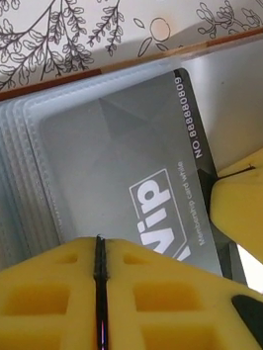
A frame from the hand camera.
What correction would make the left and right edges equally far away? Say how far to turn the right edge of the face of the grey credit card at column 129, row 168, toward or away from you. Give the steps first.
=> Normal (right, down, forward): (0.59, 0.08, -0.81)
Result: Turn it 36° toward me.
